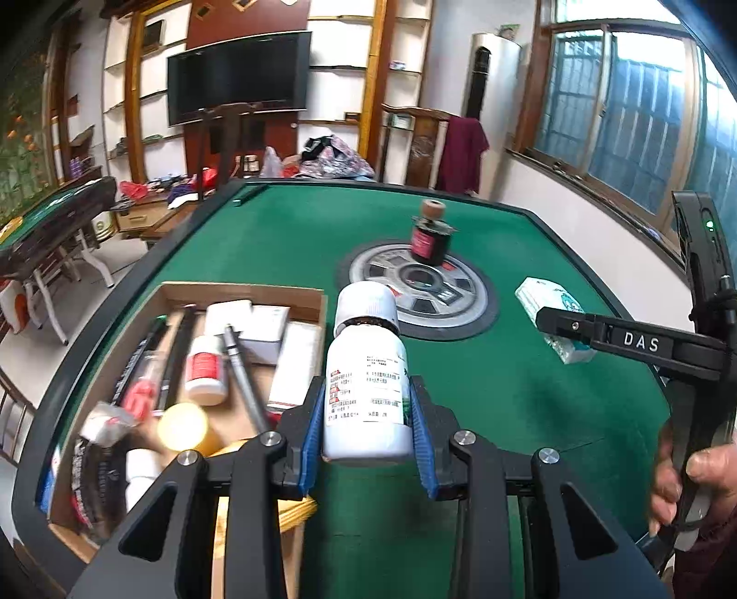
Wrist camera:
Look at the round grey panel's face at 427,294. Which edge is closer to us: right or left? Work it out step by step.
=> Normal (right, down, forward): [0.11, -0.77, -0.63]
Result: left
